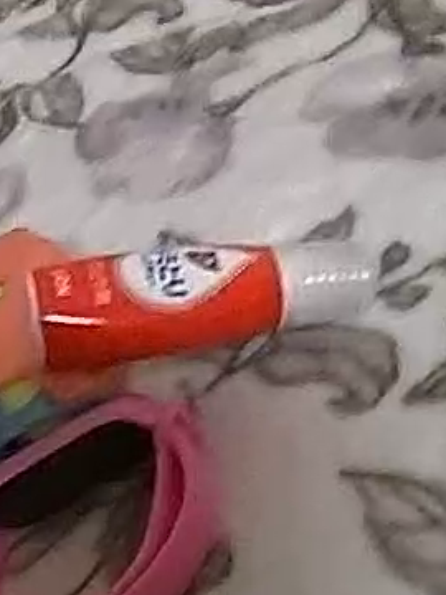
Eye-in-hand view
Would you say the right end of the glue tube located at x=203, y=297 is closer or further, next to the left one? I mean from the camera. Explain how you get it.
Ends: right x=375, y=272; left x=32, y=331
Axis, left to right (right, down, forward): x=0.95, y=-0.16, z=0.27
Result: further
